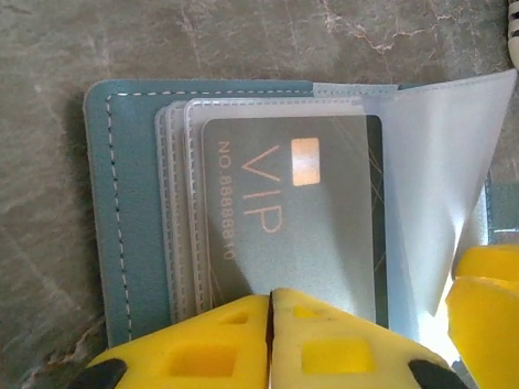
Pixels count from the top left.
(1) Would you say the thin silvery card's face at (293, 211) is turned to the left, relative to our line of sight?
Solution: No
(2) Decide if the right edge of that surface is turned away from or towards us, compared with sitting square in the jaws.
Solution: Away from us
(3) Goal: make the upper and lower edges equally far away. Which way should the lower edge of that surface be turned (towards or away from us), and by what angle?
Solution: Turn it 6 degrees towards us
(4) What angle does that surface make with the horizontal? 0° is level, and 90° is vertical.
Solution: 5 degrees
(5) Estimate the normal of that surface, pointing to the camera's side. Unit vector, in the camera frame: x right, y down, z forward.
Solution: [0.58, 0.06, -0.81]
